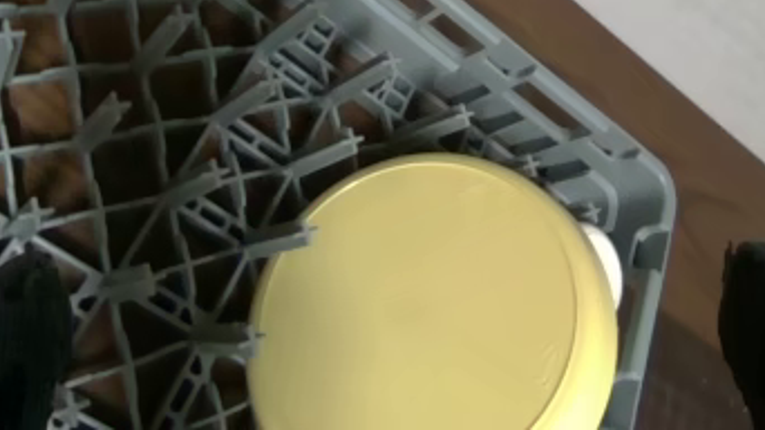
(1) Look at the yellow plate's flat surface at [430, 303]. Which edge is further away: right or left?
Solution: left
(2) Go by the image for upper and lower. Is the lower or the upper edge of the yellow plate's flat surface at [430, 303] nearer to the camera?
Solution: lower
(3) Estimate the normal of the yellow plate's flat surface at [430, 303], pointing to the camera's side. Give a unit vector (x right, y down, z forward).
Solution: [-0.27, -0.46, -0.84]
